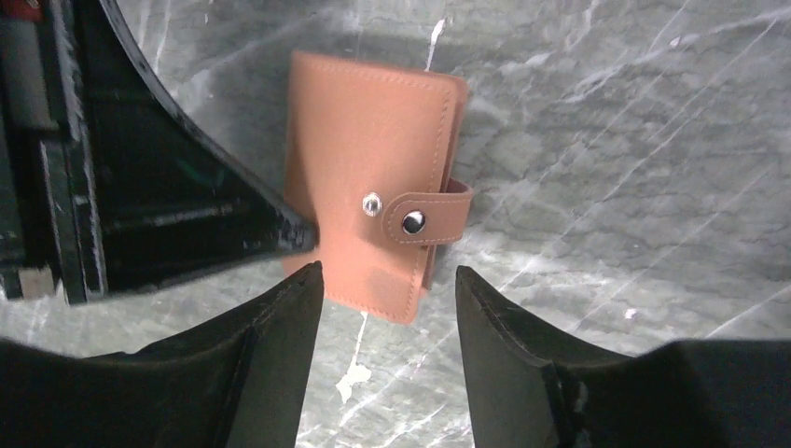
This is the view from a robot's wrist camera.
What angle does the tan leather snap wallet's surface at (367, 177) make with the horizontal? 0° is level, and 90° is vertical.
3 degrees.
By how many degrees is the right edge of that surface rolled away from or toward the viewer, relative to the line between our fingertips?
20 degrees toward.
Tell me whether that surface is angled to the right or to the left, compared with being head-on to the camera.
Left.
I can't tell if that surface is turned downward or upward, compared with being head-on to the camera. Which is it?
Down.
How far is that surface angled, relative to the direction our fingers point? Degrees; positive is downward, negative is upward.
-29
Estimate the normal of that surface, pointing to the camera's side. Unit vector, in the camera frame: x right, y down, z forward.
[-0.37, 0.33, -0.87]
